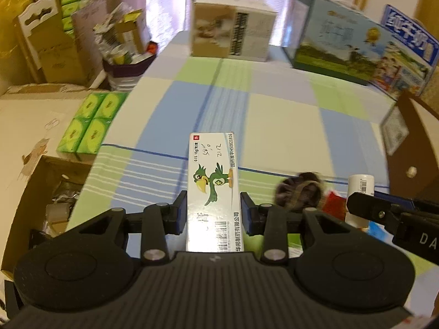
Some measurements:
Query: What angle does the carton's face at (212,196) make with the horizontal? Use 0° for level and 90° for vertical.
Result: 5°
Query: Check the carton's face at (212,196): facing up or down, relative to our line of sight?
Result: Up
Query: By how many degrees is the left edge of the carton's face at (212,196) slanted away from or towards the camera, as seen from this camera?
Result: 1° towards
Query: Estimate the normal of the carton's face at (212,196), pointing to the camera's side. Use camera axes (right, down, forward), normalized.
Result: x=0.05, y=-0.49, z=-0.87
